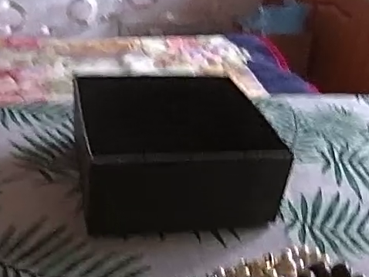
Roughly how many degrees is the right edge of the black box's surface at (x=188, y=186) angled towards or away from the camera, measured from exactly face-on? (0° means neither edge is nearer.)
away from the camera by 19 degrees
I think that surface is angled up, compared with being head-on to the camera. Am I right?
no
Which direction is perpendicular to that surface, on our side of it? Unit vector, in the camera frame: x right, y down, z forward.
(0.27, 0.49, -0.83)
